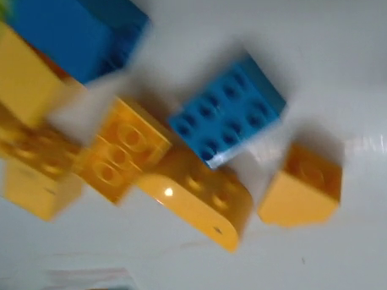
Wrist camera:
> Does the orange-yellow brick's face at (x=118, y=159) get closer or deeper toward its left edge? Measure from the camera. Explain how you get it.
Normal (right, down, forward): (-0.41, 0.40, -0.82)
Result: deeper
